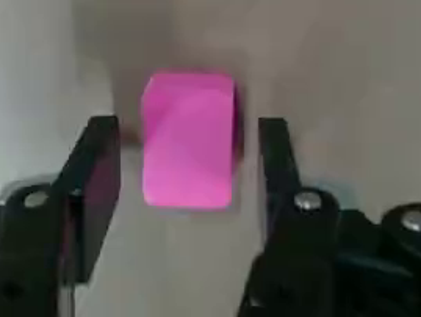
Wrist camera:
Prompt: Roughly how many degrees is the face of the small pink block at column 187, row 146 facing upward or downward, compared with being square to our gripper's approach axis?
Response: 0°

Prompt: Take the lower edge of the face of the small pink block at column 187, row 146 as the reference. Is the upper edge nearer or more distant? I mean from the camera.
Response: nearer

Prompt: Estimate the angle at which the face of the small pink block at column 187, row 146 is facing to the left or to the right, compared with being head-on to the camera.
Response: 5° to the left

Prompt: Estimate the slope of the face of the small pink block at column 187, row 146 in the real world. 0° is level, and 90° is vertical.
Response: 4°

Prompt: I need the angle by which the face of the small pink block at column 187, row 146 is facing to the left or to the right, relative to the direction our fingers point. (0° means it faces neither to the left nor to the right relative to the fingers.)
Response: 0°

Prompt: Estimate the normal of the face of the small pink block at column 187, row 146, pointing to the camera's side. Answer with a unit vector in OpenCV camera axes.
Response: x=-0.04, y=0.44, z=-0.90

